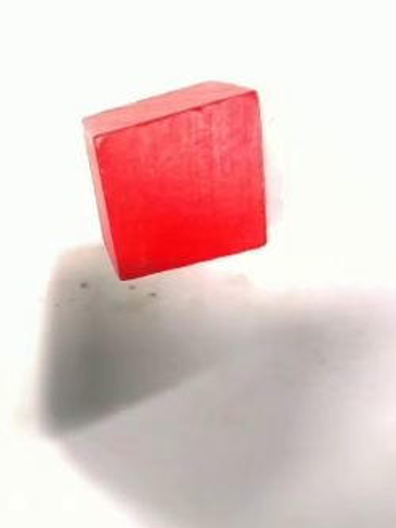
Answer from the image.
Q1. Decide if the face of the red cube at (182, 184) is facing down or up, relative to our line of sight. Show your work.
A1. Normal (right, down, forward): x=0.25, y=0.34, z=-0.91
Result: down

